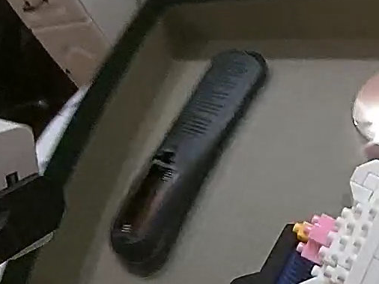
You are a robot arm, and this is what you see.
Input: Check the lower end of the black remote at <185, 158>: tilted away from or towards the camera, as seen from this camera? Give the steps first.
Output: Ends: lower <127, 270>; upper <252, 49>
Axis, upper to lower (right, down, forward): [-0.50, 0.81, -0.30]
Result: towards
